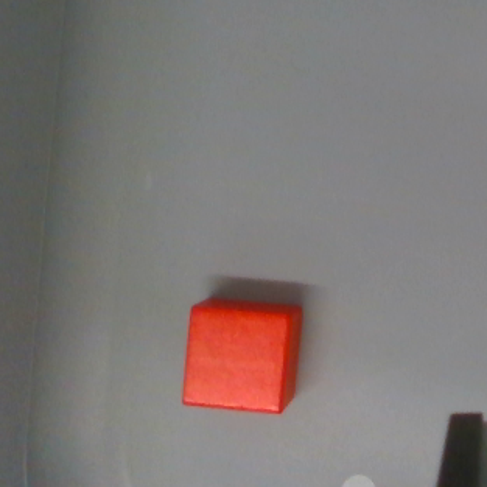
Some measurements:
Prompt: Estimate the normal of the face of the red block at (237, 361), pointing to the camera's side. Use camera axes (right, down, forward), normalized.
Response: x=-0.30, y=0.10, z=-0.95

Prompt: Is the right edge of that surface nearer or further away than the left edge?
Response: Nearer

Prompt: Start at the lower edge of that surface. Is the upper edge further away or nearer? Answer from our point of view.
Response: Nearer

